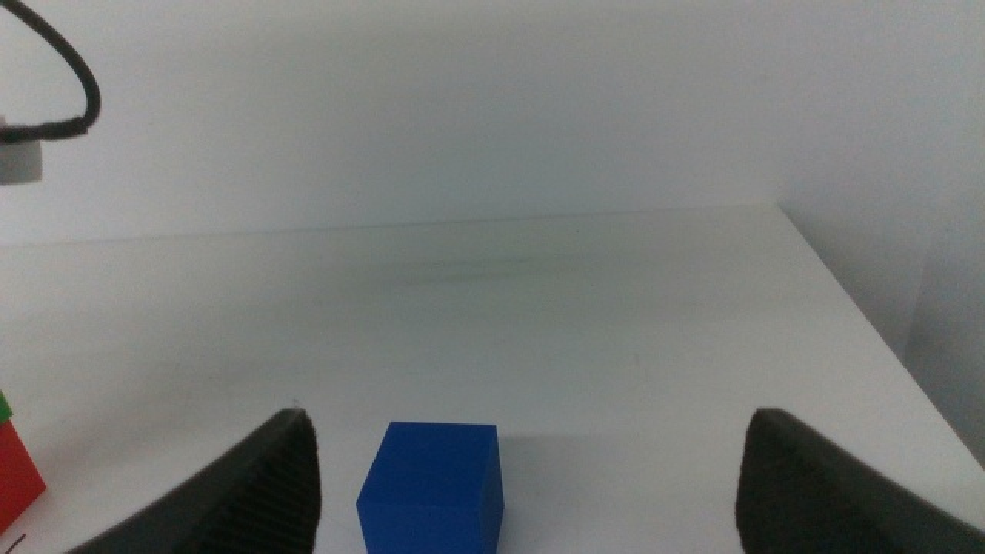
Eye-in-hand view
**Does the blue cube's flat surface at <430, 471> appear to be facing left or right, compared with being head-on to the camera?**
left

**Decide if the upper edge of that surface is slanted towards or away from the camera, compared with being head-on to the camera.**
away

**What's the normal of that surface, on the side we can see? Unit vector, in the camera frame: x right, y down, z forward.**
(-0.08, -0.88, -0.48)

